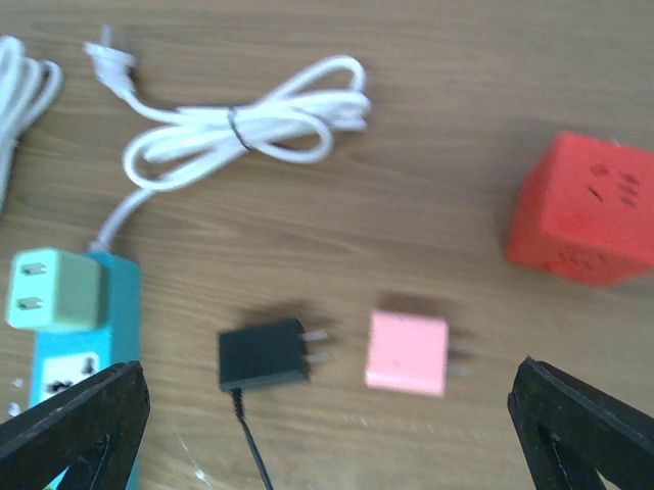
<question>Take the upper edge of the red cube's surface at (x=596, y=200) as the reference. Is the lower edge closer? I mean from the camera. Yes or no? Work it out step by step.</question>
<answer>Normal (right, down, forward): [-0.14, -0.28, -0.95]
Result: Yes.</answer>
